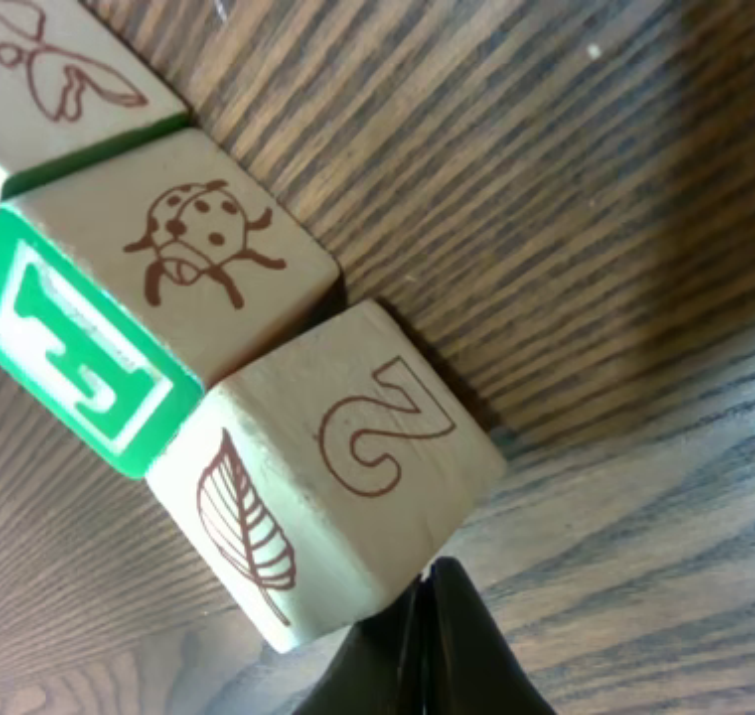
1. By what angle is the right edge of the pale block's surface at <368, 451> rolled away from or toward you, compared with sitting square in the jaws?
32° away.
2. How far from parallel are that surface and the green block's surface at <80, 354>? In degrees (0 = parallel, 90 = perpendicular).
80°.
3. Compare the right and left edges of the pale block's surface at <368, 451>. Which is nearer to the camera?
Left.
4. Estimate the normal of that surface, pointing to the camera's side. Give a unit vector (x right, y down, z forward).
x=0.47, y=-0.43, z=-0.77
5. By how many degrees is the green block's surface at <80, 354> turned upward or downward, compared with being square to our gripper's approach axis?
8° down.
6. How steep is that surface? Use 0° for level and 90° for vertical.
4°.
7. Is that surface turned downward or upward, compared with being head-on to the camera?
Down.
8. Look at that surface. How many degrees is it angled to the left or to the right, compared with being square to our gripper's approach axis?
21° left.
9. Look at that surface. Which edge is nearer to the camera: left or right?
Right.
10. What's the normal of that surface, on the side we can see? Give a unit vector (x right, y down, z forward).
x=-0.41, y=0.50, z=-0.76
